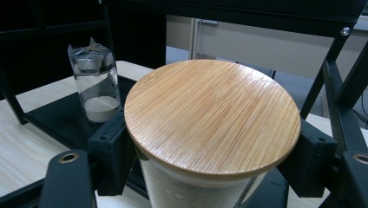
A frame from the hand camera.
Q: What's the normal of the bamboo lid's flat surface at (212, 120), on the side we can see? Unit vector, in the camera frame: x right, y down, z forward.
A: [0.00, -0.74, -0.67]
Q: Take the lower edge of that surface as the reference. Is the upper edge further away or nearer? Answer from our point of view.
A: Further away.
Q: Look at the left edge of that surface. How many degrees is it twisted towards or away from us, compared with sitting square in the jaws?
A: 0 degrees.
